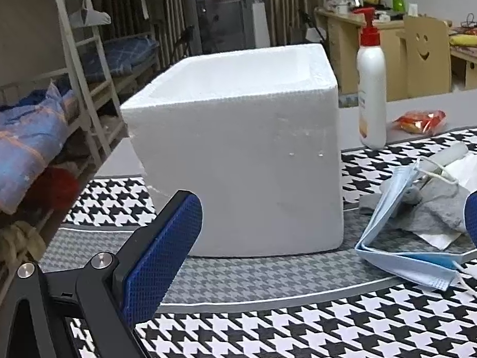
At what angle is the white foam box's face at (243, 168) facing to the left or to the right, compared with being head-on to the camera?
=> 10 degrees left
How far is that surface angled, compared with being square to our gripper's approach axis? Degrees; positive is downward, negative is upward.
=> 4
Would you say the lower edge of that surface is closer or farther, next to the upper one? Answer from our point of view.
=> farther
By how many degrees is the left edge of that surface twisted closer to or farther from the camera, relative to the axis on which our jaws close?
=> 6 degrees closer
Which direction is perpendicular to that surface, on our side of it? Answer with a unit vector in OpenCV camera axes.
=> x=-0.16, y=0.56, z=-0.82
